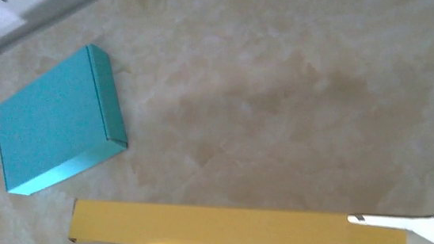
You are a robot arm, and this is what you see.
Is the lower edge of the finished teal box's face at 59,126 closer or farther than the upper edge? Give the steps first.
Normal (right, down, forward): [-0.47, -0.21, -0.86]
Result: closer
